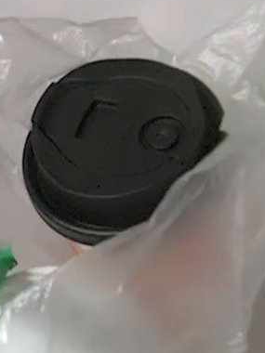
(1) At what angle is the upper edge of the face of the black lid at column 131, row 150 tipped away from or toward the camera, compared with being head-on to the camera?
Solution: away by 39 degrees
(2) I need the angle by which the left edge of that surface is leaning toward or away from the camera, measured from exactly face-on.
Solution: away by 11 degrees
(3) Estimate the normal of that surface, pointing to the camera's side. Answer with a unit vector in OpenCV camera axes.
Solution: [-0.15, -0.59, -0.79]
